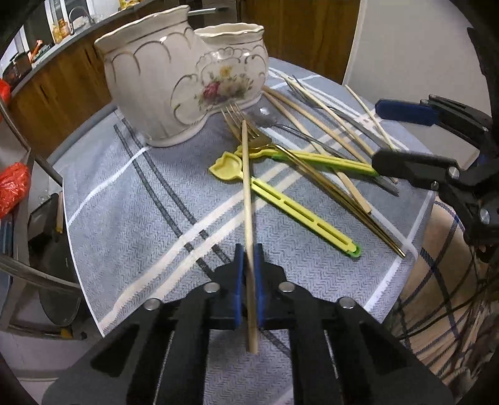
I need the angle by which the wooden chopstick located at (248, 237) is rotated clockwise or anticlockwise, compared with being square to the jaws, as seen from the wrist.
anticlockwise by 3°

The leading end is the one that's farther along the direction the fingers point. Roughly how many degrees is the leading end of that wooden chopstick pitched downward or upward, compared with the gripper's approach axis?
up by 48°

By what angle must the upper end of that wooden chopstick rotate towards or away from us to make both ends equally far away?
turn it towards us by 25°

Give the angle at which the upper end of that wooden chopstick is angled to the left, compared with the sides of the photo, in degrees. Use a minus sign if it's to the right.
2

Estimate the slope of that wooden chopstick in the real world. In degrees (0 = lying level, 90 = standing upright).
1°

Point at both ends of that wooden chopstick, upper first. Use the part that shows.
(244, 120) and (253, 353)

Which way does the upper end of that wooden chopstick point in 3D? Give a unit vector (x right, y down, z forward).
(-0.04, -0.89, 0.45)

